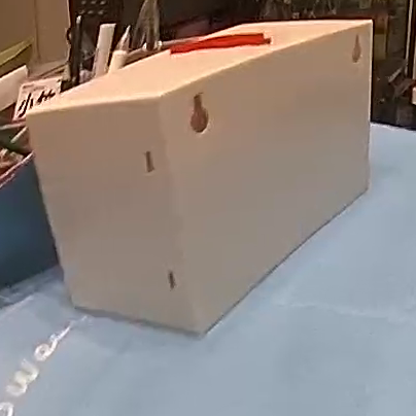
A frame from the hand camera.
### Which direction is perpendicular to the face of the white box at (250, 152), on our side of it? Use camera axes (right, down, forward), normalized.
(0.76, 0.11, -0.64)

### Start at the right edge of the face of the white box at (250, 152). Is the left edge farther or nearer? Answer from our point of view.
Nearer.

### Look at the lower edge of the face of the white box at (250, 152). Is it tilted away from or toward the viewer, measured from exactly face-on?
Away.

